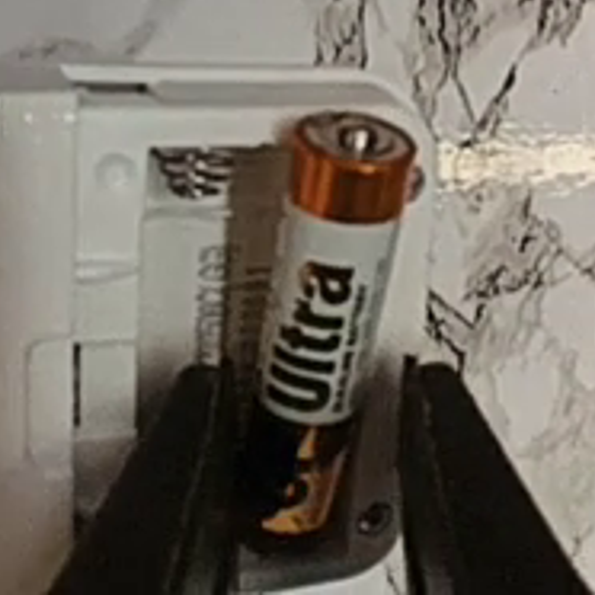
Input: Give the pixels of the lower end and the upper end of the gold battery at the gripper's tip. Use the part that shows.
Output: (286, 539) and (356, 113)
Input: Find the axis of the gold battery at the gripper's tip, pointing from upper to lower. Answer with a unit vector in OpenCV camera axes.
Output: (-0.12, 0.82, 0.56)
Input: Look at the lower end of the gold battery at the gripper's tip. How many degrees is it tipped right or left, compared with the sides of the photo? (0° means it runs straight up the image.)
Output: Left by 9°
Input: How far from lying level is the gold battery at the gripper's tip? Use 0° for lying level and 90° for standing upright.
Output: 27°
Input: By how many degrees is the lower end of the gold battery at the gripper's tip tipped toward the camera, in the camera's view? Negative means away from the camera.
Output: -37
